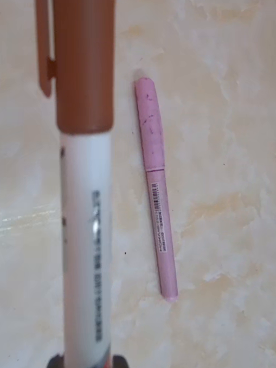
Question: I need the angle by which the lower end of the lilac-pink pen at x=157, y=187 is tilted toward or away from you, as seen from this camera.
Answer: 2 degrees away

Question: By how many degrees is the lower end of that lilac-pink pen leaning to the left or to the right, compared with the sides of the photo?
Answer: 6 degrees right

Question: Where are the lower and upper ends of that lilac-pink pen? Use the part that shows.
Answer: x=169, y=301 and x=145, y=77

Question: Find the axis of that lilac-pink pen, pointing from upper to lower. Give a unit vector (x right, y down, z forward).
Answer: x=0.11, y=0.99, z=0.02

